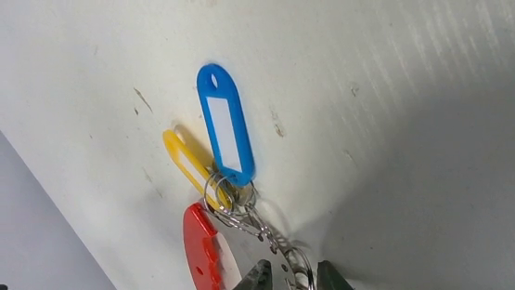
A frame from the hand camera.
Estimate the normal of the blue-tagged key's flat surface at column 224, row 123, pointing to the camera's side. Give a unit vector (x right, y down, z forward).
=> (-0.73, 0.35, -0.59)
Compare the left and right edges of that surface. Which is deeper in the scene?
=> Left
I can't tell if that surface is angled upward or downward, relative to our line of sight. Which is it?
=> Down
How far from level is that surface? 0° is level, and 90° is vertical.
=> 3 deg
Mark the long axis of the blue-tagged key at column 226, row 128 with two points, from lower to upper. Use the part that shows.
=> column 240, row 187 and column 211, row 63
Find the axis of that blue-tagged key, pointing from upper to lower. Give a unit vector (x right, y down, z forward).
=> (0.17, 0.92, 0.34)
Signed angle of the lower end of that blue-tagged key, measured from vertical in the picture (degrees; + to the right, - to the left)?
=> 13
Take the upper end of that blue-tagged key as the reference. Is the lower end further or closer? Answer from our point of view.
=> Further
